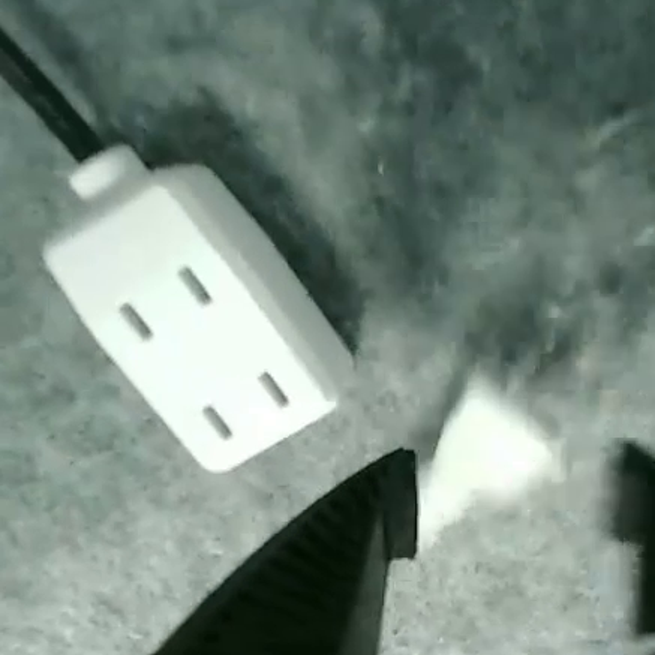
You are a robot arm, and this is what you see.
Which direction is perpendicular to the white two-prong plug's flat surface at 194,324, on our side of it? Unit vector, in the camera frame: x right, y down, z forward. (-0.21, 0.34, -0.92)
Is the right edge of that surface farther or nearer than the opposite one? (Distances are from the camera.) nearer
